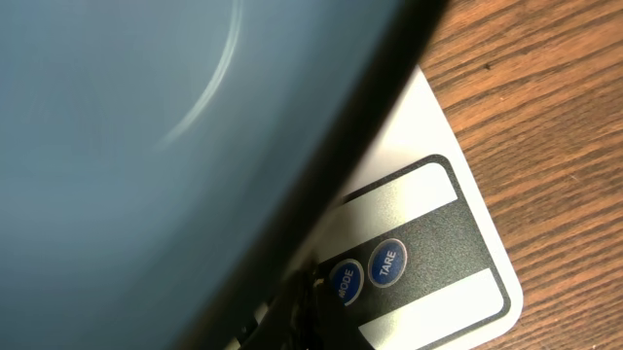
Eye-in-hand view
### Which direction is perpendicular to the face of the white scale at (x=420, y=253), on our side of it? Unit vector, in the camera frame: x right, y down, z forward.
x=-0.04, y=0.09, z=-1.00

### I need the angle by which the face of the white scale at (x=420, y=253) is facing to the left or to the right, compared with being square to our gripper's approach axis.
2 degrees left

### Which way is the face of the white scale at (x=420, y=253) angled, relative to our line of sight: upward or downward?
Down

